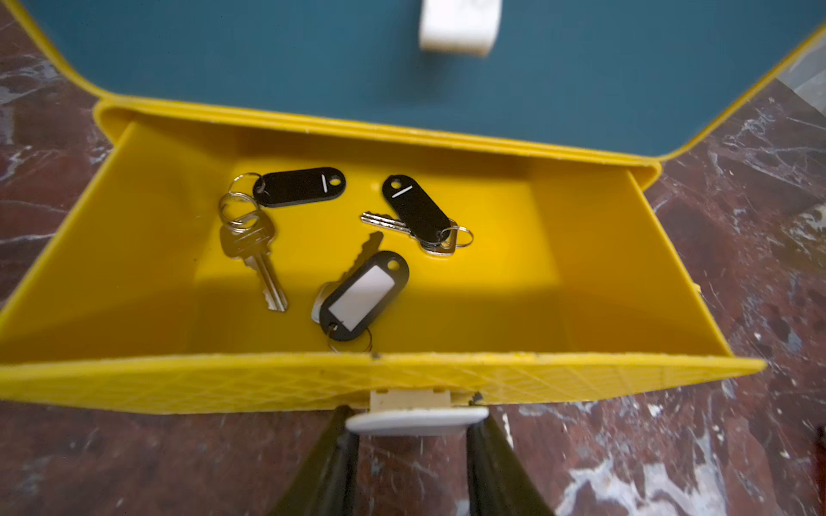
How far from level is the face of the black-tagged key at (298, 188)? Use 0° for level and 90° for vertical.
6 degrees
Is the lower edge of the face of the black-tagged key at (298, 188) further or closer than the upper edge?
closer
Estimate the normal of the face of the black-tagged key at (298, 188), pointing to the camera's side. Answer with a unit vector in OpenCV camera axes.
x=0.20, y=-0.41, z=-0.89
